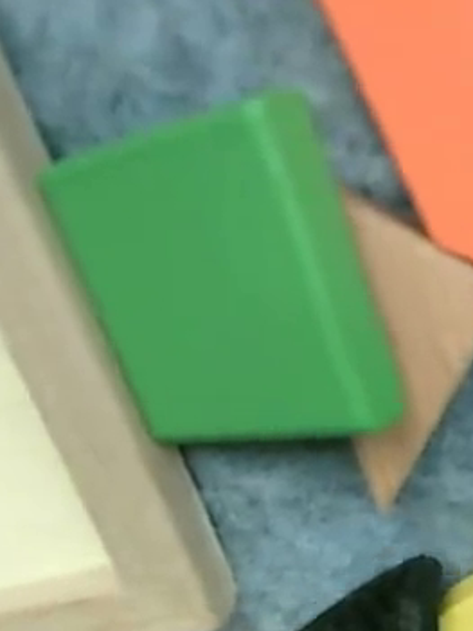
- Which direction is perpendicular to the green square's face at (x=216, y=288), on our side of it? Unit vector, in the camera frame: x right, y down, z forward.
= x=-0.62, y=0.34, z=-0.70
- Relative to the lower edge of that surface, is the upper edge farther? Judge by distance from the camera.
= No.
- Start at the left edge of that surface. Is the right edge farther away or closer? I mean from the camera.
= Closer.
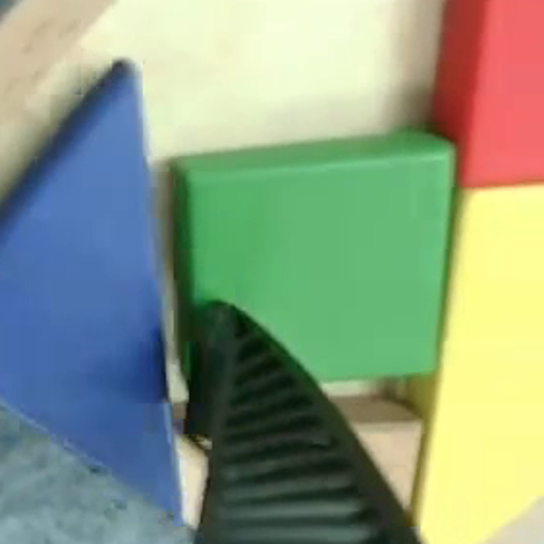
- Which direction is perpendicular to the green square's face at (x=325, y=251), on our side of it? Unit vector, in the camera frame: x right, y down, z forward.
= x=0.32, y=0.44, z=-0.84
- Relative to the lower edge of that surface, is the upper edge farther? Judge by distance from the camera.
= No.
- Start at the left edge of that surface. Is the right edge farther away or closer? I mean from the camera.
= Farther away.
